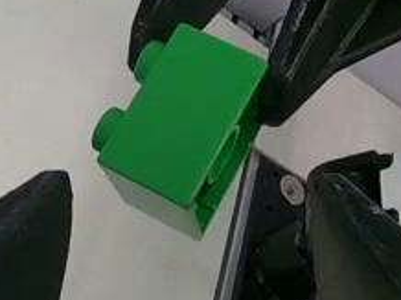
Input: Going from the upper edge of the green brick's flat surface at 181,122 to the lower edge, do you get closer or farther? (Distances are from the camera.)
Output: Closer.
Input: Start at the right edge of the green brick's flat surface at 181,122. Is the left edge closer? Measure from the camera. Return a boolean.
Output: False
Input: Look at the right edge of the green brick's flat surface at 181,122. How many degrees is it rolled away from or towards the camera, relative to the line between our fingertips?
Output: 5 degrees towards the camera.
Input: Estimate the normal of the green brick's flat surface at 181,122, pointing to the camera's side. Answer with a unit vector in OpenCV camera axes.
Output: [-0.11, -0.33, -0.94]
